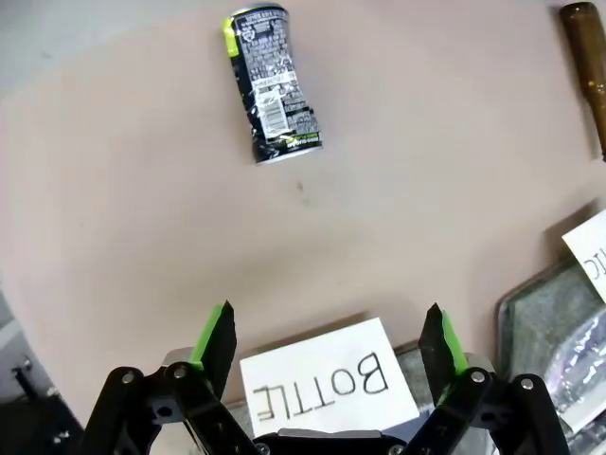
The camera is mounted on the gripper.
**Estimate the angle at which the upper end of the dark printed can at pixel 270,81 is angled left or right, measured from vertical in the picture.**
left by 14°

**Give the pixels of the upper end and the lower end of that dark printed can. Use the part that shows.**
252,5 and 289,157

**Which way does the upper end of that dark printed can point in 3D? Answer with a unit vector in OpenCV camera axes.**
x=-0.23, y=-0.94, z=-0.24

